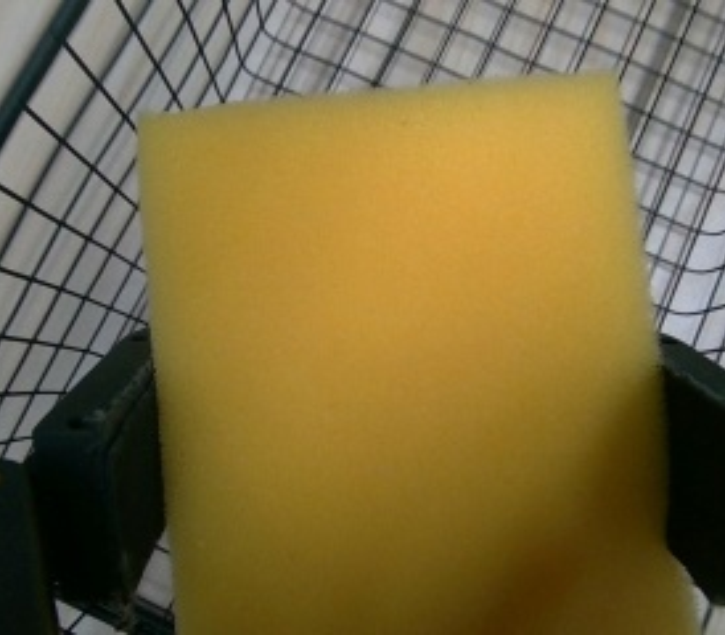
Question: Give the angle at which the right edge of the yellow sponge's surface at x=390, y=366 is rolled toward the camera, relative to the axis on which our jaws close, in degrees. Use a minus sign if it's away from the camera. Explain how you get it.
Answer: Normal (right, down, forward): (0.06, -0.03, -1.00)
Line between the fingertips: (1.00, 0.00, 0.03)
Result: -2

